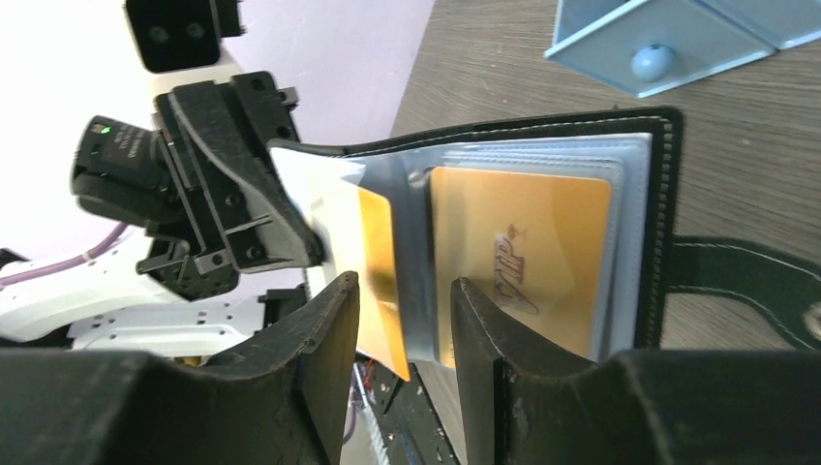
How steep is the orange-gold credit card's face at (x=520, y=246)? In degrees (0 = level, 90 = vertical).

34 degrees.

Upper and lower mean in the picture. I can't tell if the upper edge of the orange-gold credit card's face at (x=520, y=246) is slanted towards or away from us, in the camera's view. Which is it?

Towards.

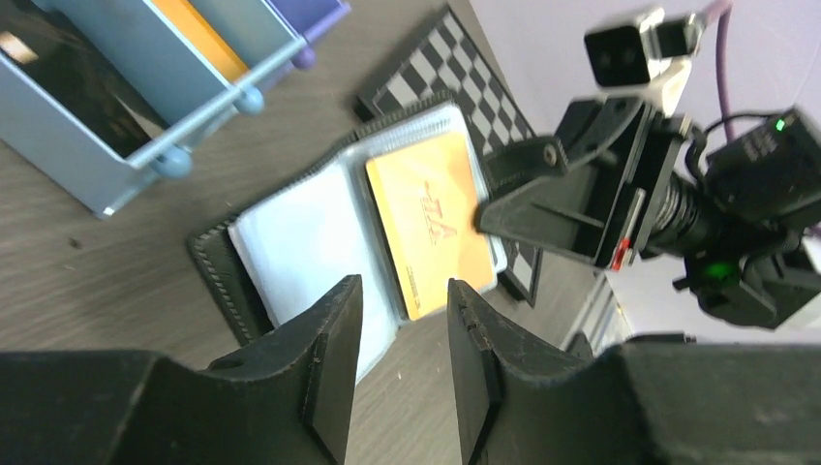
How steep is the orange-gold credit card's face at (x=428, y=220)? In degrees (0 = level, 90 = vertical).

33 degrees.

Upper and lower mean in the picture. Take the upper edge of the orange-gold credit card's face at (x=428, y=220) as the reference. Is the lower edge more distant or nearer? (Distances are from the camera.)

More distant.

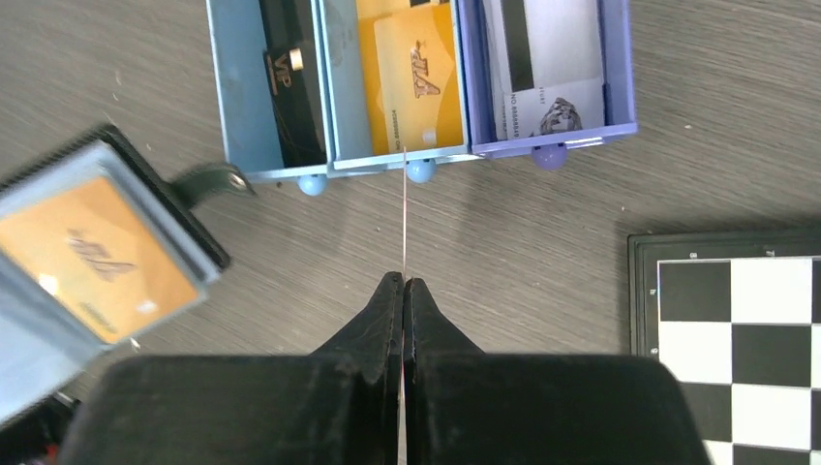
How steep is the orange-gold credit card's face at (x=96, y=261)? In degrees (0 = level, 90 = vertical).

49 degrees.

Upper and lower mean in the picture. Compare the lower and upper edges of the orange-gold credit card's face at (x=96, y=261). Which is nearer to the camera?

Upper.

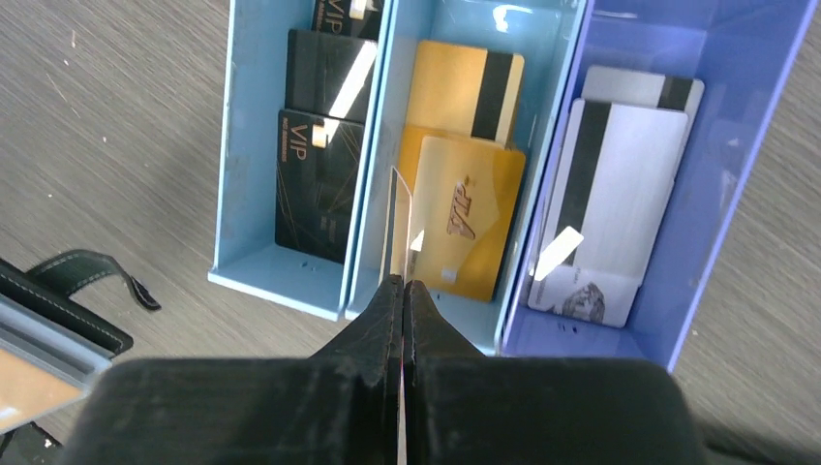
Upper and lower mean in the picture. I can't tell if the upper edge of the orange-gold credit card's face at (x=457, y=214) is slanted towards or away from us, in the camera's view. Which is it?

Towards.

